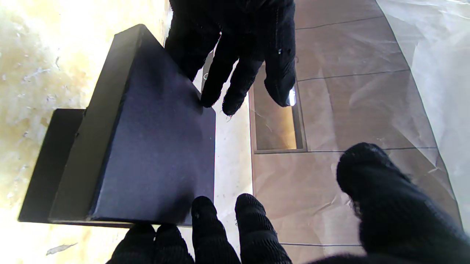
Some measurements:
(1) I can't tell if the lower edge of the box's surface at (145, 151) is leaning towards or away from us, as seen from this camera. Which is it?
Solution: Towards.
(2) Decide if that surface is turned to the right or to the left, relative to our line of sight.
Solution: Right.
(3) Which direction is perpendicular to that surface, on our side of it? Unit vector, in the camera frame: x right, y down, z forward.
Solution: (0.94, -0.19, -0.28)
